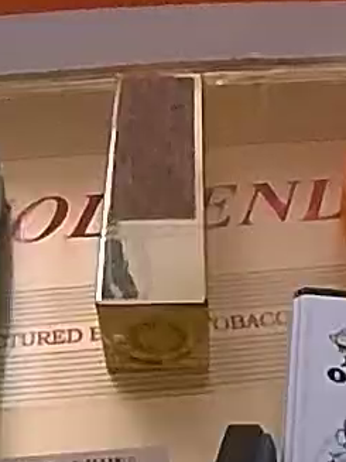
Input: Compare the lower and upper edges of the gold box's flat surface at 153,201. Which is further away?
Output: Upper.
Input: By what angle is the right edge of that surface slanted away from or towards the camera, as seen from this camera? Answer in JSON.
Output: {"direction": "towards", "degrees": 3}
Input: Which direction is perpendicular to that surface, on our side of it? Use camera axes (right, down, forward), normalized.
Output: [-0.03, -0.66, -0.75]
